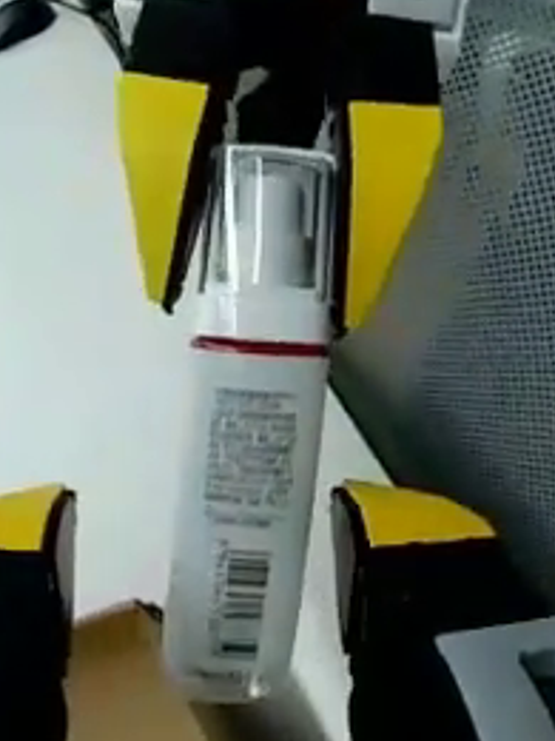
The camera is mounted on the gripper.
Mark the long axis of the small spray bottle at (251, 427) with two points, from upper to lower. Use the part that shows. (271, 146) and (222, 701)
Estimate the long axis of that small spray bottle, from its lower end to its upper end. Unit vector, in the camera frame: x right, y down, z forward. (0.07, -1.00, -0.03)
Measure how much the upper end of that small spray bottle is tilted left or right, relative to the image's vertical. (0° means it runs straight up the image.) 5° right
